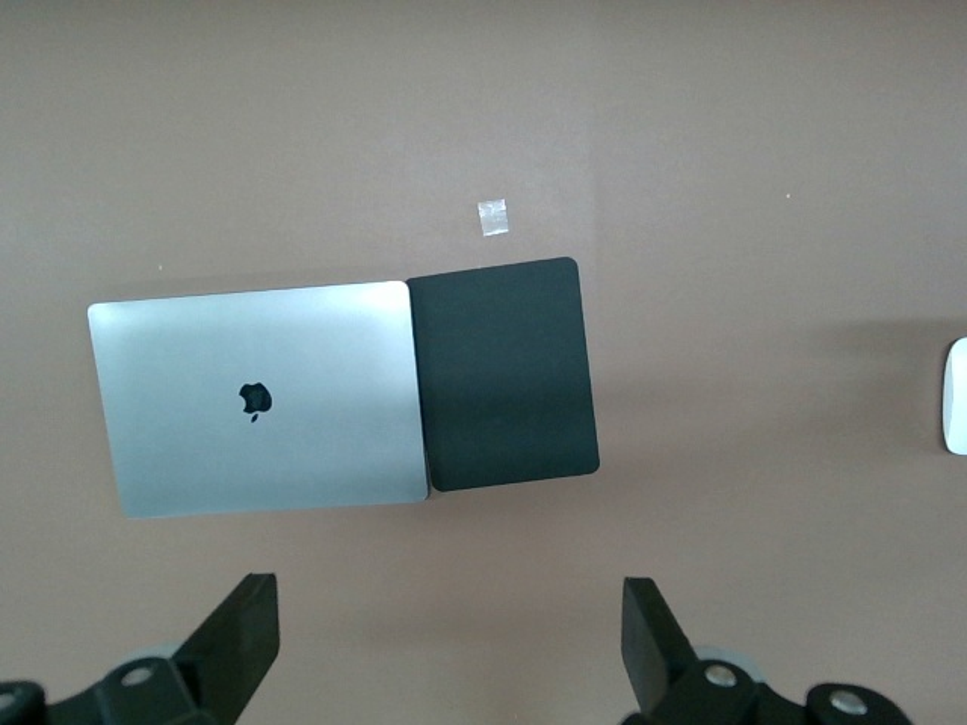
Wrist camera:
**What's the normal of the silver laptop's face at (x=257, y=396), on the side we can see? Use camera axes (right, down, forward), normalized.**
(-0.03, 0.13, -0.99)

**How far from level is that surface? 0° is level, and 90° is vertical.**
1°

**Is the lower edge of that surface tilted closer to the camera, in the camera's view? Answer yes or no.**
no

